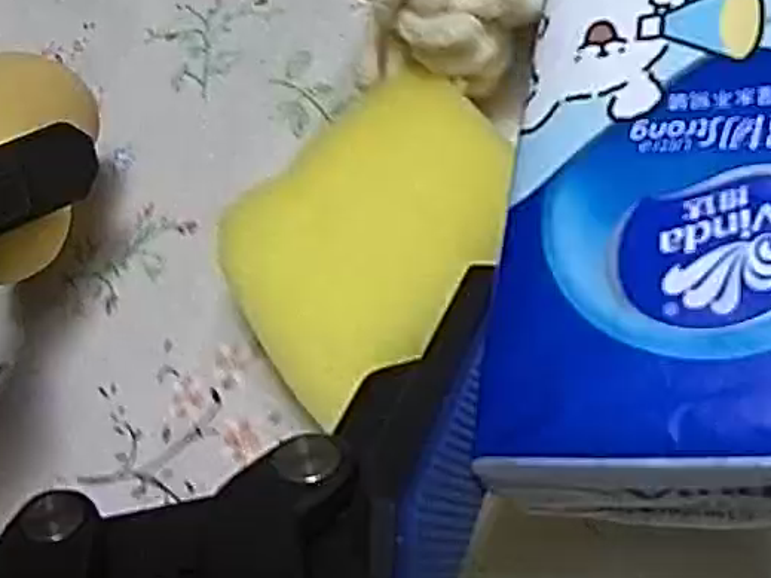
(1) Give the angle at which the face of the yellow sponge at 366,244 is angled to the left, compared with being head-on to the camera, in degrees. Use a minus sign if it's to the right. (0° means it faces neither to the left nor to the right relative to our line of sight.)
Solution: 28
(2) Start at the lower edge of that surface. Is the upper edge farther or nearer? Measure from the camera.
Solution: Farther.
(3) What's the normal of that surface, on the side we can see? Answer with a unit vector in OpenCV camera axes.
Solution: [-0.41, -0.41, -0.82]
